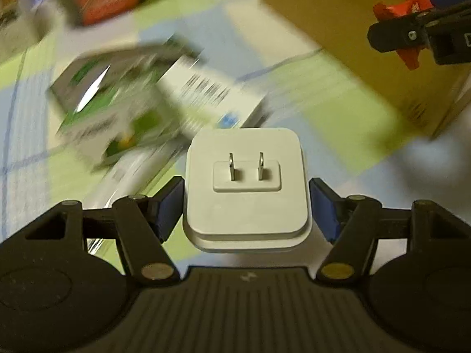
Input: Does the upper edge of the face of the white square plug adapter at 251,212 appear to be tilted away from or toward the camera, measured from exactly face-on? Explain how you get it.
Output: Normal (right, down, forward): [-0.05, -0.41, -0.91]
Result: Away from the camera
